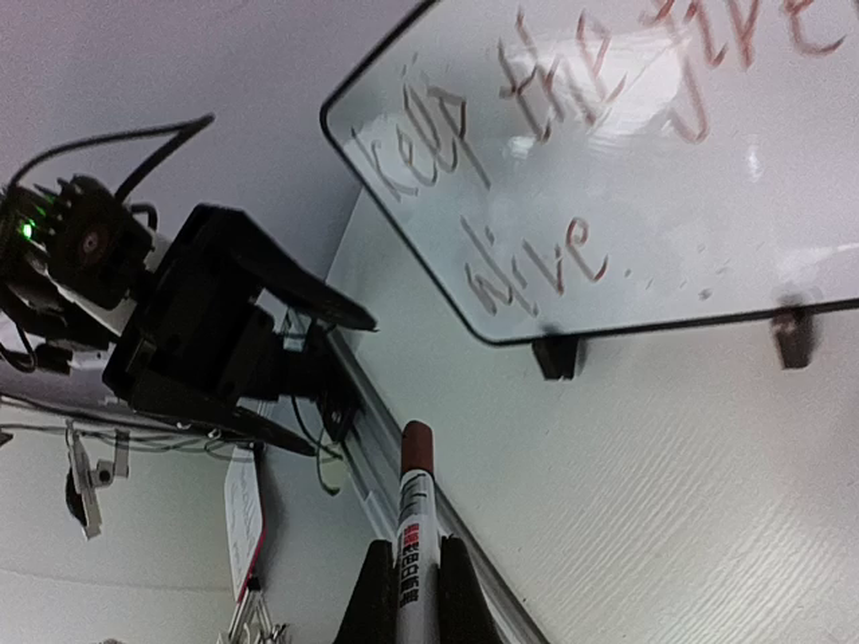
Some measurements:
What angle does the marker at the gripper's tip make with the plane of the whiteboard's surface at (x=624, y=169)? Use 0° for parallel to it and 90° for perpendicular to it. 32 degrees
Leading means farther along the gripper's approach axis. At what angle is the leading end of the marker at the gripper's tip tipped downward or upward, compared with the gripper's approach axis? downward by 22 degrees
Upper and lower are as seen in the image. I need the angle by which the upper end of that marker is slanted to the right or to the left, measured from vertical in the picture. 0 degrees
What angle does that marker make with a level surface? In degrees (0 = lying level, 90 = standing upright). 32 degrees
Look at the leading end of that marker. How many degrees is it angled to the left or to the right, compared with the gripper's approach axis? 0 degrees
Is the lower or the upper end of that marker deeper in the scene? the upper end
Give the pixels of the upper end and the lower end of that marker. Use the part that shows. (x=417, y=421) and (x=418, y=643)
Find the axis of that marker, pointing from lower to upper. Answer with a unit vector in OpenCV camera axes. [-0.03, -0.08, 1.00]
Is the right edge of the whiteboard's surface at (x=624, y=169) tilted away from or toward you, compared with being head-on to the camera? toward me
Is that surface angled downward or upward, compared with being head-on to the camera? downward
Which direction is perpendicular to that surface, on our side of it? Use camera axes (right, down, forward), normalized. [-0.53, 0.69, -0.49]
